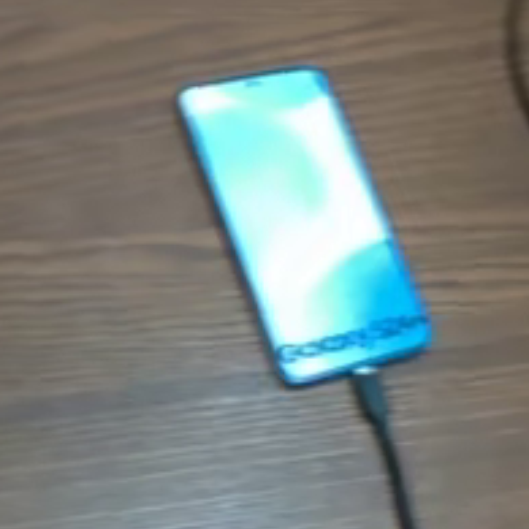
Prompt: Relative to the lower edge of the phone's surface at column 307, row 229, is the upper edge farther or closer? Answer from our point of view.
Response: Farther.

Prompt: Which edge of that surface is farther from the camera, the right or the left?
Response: Right.

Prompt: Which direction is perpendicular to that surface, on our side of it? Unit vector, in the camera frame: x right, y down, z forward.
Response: (0.17, -0.49, -0.85)

